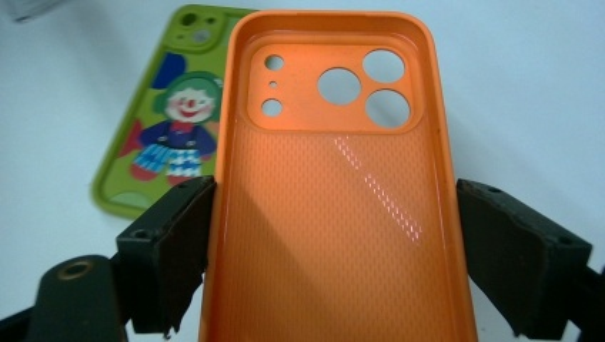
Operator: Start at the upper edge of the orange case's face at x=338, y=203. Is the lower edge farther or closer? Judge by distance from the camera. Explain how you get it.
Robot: Normal (right, down, forward): x=0.00, y=-0.34, z=-0.94
Result: closer
